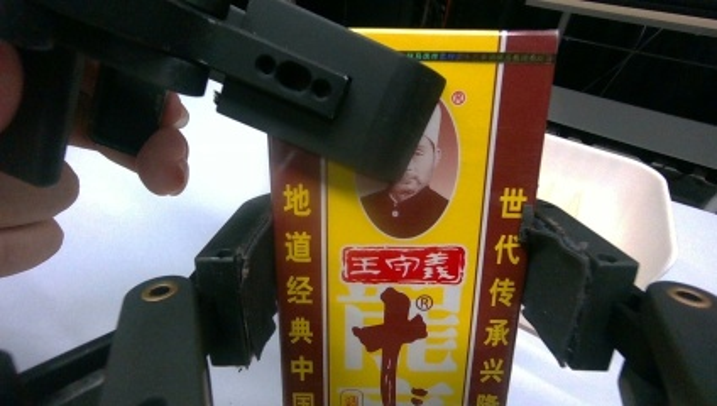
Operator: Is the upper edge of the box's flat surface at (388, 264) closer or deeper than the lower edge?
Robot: Closer.
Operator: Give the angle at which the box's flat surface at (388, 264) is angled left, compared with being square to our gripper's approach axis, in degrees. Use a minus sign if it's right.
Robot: -3
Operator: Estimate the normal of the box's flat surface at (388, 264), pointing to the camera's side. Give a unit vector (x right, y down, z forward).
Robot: (0.05, 0.22, -0.97)
